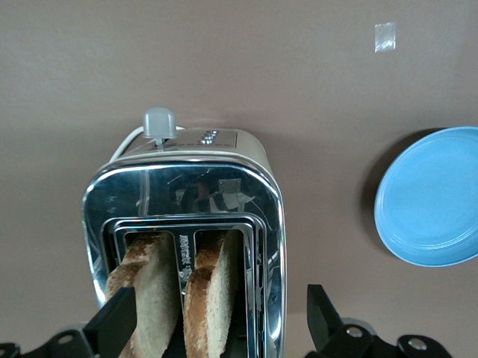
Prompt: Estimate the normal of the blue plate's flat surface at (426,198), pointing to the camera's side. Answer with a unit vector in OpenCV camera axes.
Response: x=0.02, y=0.29, z=-0.96

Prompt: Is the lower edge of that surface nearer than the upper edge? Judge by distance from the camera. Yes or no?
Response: No.

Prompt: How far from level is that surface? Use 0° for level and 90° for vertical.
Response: 1°.

